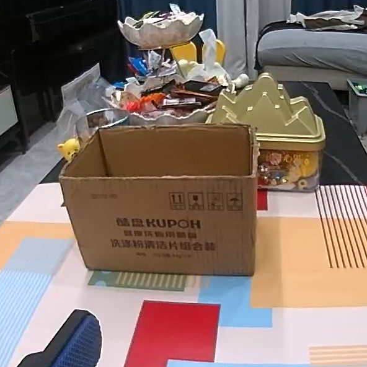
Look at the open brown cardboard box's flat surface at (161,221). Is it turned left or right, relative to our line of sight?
left
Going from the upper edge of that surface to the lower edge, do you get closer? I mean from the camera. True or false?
false
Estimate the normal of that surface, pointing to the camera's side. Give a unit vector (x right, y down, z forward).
x=-0.17, y=0.53, z=-0.83
